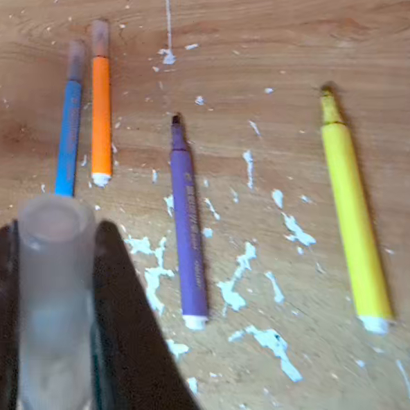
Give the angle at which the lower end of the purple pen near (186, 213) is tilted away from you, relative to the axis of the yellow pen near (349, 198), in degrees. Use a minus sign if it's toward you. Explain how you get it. Ends: lower (197, 330); upper (176, 114)
Axis, upper to lower (right, down, forward): x=0.07, y=0.98, z=-0.21
Other ends: lower (379, 333); upper (325, 85)
Other axis, upper to lower: x=0.01, y=0.98, z=-0.18
Result: -2
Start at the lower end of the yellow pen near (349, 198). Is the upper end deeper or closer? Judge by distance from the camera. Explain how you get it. Ends: upper (325, 85); lower (379, 333)
Axis, lower to upper (right, down, forward): x=-0.01, y=-0.98, z=0.18
Result: Deeper.
